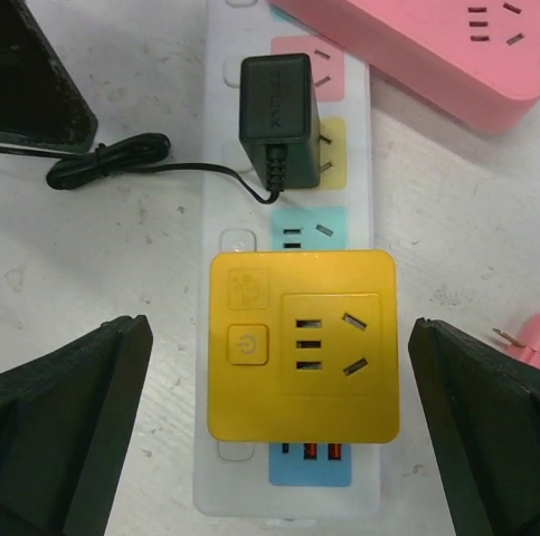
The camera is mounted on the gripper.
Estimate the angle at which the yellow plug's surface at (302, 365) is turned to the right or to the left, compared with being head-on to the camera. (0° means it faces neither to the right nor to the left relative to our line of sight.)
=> 2 degrees left
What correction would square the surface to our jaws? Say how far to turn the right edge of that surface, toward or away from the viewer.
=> Turn it 4 degrees away from the viewer
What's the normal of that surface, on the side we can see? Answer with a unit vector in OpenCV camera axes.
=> (-0.11, -0.13, -0.99)
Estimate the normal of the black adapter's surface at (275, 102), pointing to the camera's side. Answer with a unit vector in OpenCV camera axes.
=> (-0.14, -0.18, -0.97)
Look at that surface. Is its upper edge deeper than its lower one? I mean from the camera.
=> Yes
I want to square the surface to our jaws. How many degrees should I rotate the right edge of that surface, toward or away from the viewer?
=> Turn it 6 degrees away from the viewer
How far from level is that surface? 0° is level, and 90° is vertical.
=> 2 degrees
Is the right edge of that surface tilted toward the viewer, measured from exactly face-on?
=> Yes
